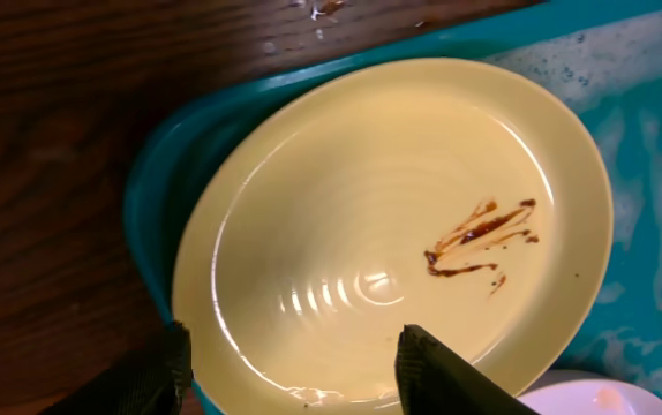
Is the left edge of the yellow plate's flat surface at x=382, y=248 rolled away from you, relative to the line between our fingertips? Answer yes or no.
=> no
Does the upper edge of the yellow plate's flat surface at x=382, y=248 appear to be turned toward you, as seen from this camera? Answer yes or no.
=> yes
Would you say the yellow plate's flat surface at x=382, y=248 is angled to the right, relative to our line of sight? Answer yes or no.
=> yes
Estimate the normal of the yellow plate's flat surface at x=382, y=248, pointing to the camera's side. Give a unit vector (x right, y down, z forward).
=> x=0.27, y=0.37, z=-0.89
